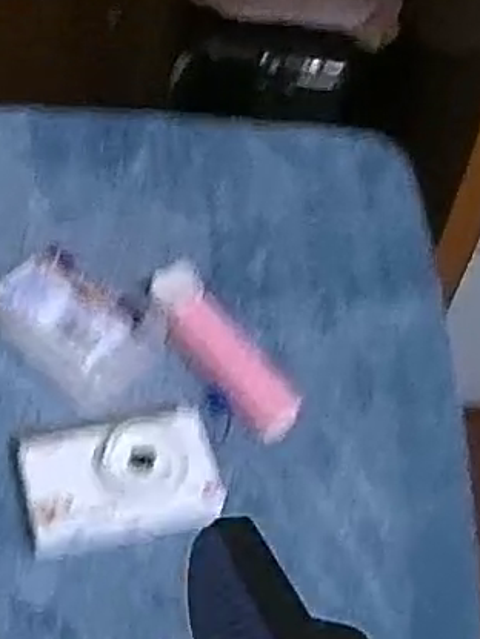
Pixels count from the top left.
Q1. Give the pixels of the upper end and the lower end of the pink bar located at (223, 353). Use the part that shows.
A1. (155, 273) and (289, 433)

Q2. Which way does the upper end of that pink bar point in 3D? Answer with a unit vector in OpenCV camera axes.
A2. [-0.62, -0.71, 0.33]

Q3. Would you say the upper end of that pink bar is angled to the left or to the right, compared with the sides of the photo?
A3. left

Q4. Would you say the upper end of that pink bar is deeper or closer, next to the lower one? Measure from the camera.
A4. deeper

